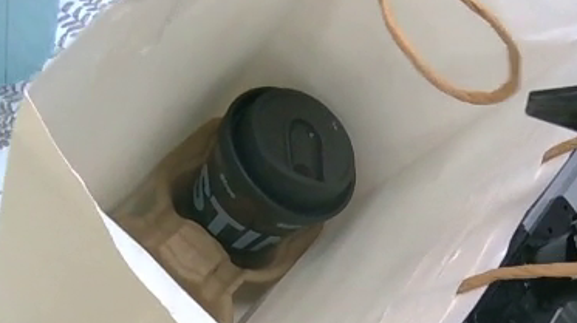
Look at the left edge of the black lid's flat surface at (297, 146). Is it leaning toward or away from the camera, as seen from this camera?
toward

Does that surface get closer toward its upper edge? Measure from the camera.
no

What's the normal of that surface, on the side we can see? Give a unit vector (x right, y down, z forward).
[0.50, -0.51, -0.70]

